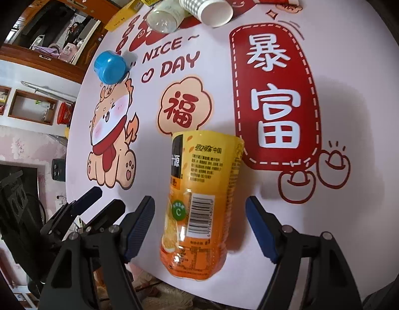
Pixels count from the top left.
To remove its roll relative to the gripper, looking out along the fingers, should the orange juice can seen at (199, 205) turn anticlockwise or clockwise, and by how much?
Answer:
Turn it 6 deg anticlockwise
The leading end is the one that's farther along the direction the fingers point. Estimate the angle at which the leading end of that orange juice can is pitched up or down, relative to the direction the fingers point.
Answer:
73 deg up
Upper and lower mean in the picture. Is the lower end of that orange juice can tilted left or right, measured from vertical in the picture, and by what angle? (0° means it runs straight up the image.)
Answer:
6 deg left
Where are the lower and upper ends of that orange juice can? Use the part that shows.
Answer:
(191, 278) and (207, 130)
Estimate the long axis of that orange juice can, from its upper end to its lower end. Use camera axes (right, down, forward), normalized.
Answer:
x=-0.10, y=0.99, z=-0.06
